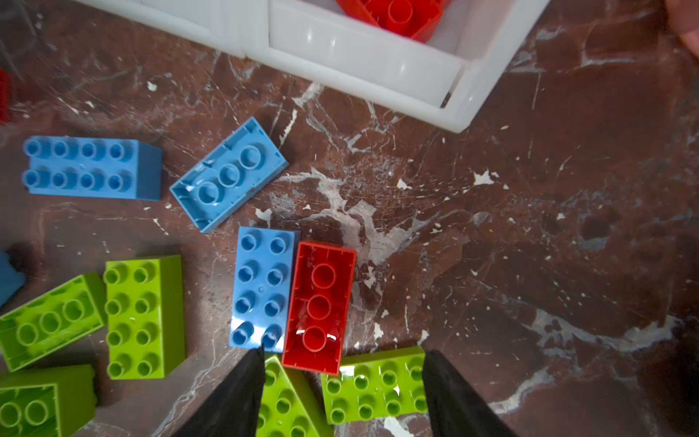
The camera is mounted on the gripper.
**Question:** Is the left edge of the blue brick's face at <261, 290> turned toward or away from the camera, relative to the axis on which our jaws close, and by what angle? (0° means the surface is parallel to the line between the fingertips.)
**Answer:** away by 2 degrees

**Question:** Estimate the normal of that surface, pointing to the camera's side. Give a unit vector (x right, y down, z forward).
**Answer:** [0.01, -0.02, -1.00]

